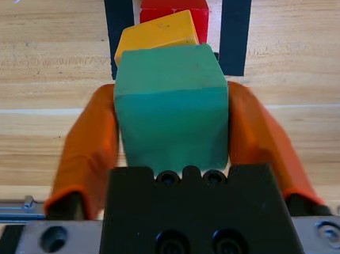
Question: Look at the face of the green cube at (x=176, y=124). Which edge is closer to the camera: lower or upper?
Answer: the upper edge

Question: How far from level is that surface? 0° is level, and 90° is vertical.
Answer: 6 degrees

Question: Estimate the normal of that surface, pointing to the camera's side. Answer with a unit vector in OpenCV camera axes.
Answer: x=0.06, y=0.54, z=-0.84

